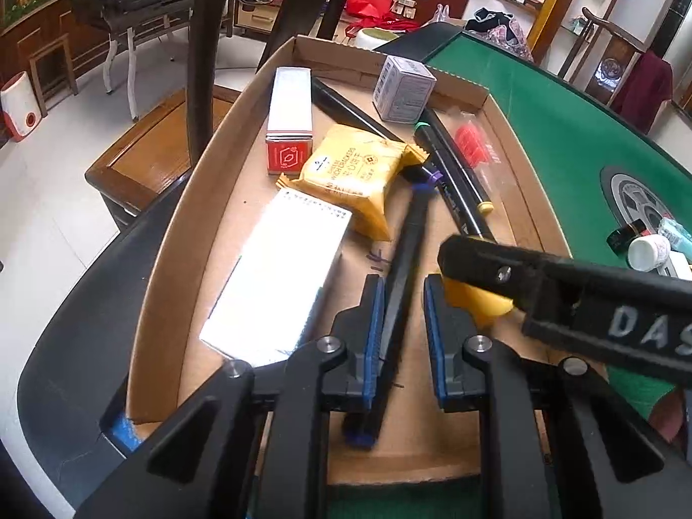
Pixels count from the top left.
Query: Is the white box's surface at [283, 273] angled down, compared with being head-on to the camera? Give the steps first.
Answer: Normal (right, down, forward): x=0.11, y=-0.50, z=-0.86
Result: no
